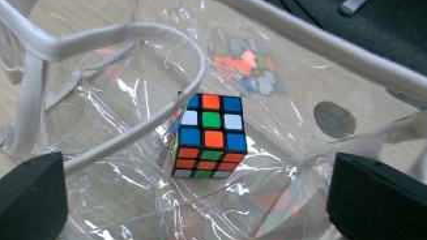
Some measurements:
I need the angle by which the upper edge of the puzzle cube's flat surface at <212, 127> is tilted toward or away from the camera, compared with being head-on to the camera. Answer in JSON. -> {"direction": "away", "degrees": 31}
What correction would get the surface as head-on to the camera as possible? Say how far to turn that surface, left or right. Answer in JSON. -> {"turn": "left", "degrees": 15}
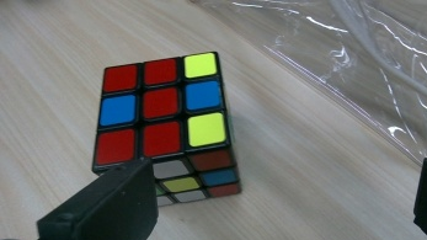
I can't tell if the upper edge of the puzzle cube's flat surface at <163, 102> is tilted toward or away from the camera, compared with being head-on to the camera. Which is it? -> Away
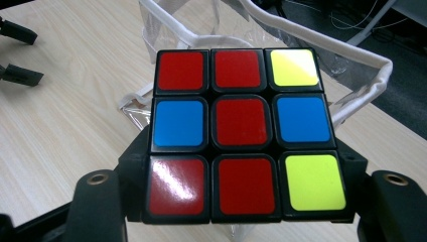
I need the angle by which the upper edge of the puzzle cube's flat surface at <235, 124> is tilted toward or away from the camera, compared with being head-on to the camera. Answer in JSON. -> {"direction": "away", "degrees": 19}
